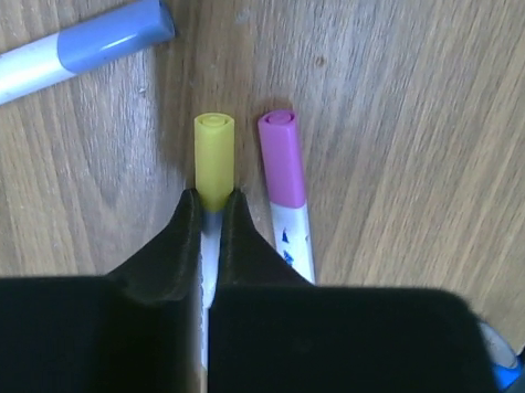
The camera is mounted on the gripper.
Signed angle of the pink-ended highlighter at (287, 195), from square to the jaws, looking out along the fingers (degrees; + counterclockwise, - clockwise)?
10

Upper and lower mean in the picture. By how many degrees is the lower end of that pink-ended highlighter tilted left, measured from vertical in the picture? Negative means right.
-7

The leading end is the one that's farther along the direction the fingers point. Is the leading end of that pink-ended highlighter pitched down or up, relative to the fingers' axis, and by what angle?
up by 68°

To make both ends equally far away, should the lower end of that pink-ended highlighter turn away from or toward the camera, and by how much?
turn it toward the camera by 37°

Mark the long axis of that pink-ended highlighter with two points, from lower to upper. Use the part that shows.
(298, 284) and (276, 110)

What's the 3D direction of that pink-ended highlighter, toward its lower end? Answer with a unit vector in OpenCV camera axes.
(0.13, 0.81, 0.57)

